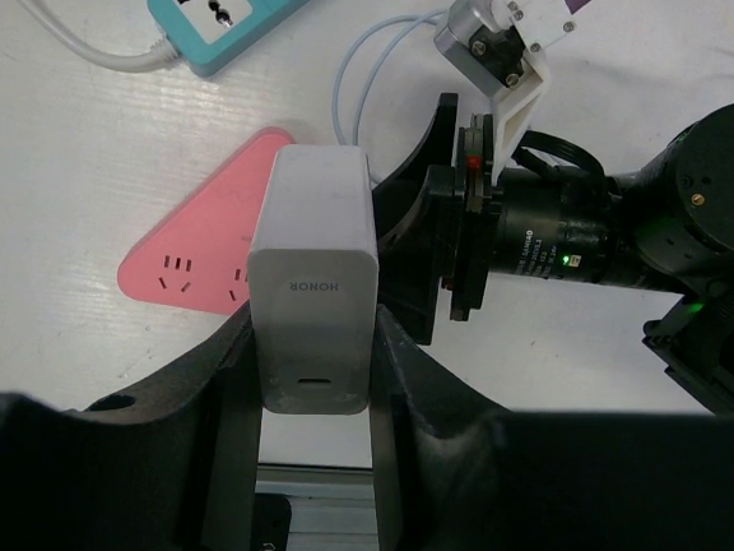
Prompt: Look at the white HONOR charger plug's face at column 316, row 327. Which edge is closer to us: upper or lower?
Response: Upper

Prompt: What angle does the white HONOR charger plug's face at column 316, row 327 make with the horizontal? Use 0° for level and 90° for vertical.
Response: 26°

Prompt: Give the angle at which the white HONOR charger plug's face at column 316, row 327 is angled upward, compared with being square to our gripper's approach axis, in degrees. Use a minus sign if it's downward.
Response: 16

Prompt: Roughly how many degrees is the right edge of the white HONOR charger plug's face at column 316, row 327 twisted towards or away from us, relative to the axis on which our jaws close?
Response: Away by 3°

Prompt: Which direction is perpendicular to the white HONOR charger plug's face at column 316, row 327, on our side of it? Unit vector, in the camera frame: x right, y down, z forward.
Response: x=0.07, y=0.60, z=-0.80

